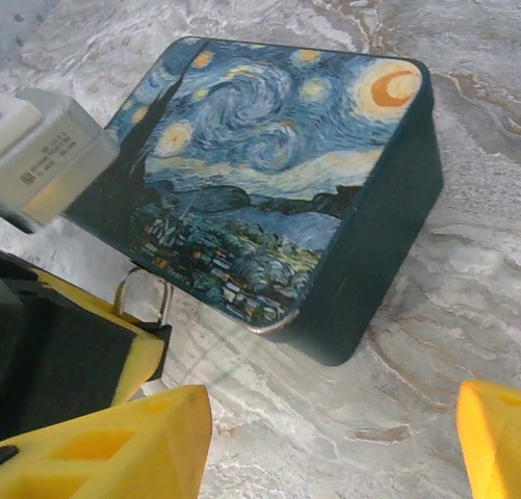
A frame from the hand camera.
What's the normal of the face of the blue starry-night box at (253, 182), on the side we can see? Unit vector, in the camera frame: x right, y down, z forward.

(-0.47, -0.42, -0.77)

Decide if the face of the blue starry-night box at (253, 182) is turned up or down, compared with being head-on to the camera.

Up.

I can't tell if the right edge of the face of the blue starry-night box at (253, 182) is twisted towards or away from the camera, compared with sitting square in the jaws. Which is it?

Towards the camera.

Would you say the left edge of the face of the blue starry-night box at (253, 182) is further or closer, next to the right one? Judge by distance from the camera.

Further.

